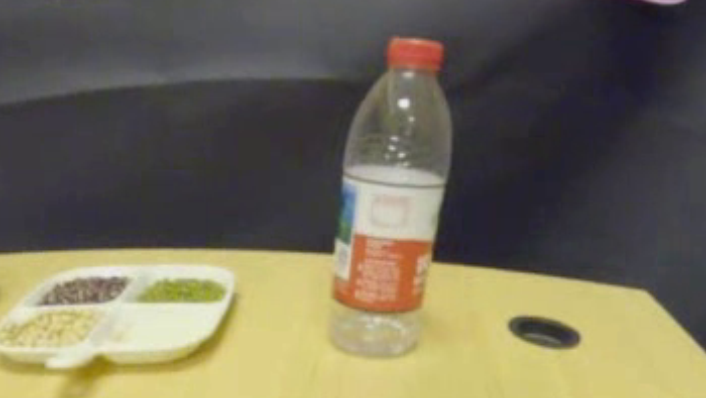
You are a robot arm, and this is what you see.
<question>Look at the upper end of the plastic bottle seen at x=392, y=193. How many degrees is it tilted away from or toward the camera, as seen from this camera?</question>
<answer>6 degrees toward the camera.</answer>
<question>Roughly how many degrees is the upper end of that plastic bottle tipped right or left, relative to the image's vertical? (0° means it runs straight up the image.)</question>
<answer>9 degrees right.</answer>
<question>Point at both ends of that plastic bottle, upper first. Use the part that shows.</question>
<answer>x=417, y=38 and x=370, y=354</answer>
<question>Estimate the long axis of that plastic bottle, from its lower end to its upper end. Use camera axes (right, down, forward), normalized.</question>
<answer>x=0.10, y=-0.99, z=-0.11</answer>
